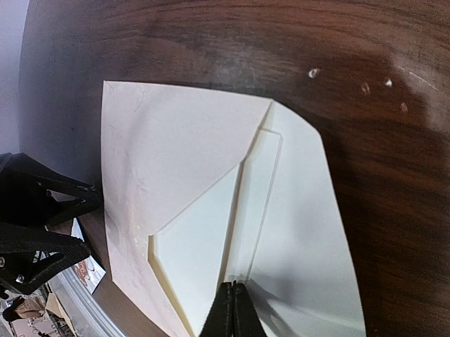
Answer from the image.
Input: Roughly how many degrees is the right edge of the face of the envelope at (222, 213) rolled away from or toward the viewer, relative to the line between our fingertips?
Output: 34 deg toward.
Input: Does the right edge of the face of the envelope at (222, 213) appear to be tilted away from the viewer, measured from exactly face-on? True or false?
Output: False.
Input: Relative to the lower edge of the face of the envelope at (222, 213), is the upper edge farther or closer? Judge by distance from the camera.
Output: Closer.
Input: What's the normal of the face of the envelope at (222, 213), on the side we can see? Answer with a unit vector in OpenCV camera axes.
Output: [-0.58, 0.17, -0.80]
